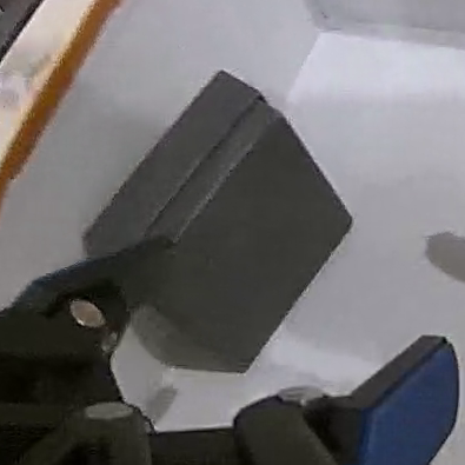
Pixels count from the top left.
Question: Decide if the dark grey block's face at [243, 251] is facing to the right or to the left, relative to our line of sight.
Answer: To the right.

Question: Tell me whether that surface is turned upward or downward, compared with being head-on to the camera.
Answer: Downward.

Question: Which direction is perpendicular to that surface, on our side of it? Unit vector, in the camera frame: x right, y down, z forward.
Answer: (0.62, 0.44, -0.65)

